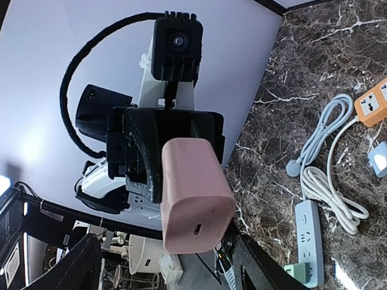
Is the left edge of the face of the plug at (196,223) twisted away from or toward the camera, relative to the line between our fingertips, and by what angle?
3° toward the camera
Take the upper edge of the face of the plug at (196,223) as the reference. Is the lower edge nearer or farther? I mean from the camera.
farther
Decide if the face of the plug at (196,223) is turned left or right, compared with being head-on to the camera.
right
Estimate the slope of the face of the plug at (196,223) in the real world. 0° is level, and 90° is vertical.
90°
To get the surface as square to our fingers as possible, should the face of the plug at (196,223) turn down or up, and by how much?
turn it 4° up
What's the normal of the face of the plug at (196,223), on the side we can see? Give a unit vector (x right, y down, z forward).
(0.15, 0.54, -0.83)
